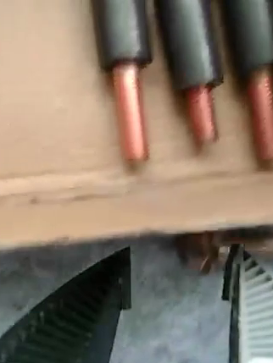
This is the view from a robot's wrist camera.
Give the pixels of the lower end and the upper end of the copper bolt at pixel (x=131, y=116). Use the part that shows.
(x=137, y=165) and (x=123, y=64)

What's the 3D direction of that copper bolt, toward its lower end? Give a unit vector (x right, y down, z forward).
[0.14, 0.99, 0.01]

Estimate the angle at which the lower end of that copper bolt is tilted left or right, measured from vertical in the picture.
right by 8 deg

